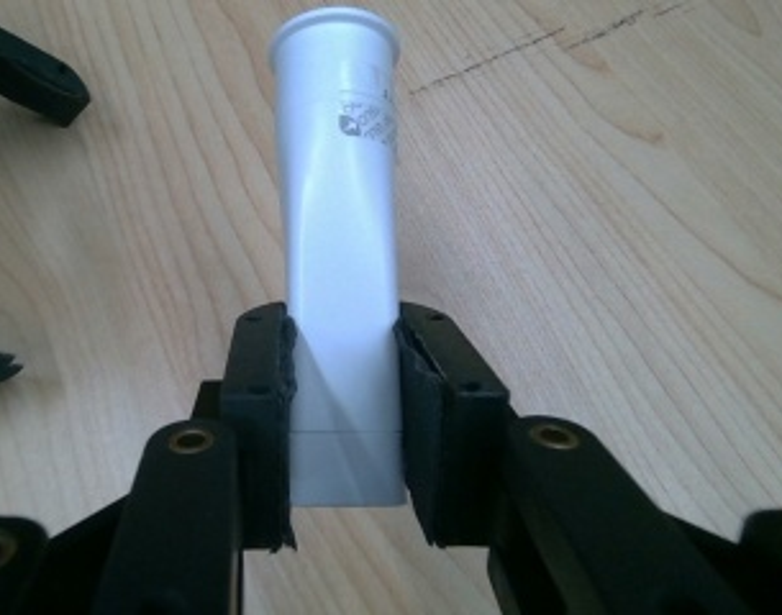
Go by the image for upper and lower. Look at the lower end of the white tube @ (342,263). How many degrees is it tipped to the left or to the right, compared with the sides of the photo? 3 degrees to the right
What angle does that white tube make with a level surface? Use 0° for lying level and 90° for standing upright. 6 degrees
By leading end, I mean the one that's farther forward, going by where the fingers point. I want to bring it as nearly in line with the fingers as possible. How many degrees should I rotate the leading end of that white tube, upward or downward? turn it 61 degrees downward
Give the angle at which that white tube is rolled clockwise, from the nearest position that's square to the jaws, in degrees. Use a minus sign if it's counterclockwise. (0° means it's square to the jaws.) -2
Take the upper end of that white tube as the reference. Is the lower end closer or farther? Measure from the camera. closer
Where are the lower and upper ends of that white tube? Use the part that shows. (353,504) and (329,8)
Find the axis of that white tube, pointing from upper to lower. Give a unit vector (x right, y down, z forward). (0.06, 0.98, -0.19)
